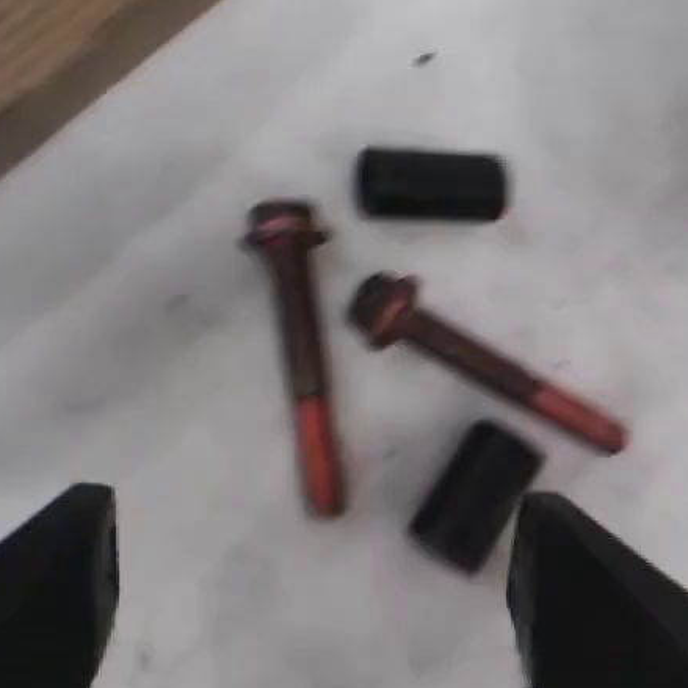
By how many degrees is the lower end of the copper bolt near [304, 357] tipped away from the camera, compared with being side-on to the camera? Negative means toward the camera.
-3
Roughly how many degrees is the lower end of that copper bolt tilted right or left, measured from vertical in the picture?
Right by 8 deg.
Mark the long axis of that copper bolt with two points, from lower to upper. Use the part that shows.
[327, 518] and [280, 199]
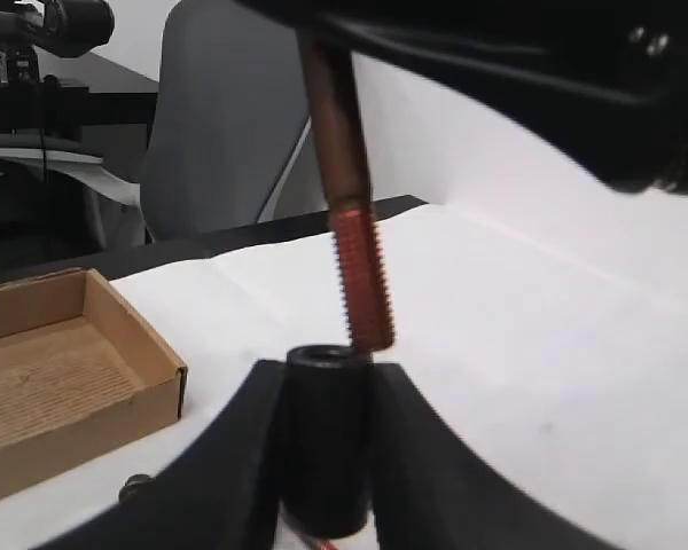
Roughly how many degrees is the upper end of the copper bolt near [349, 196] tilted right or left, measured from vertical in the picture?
Left by 10 deg.
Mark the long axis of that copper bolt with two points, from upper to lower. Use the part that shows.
[319, 32] and [377, 350]
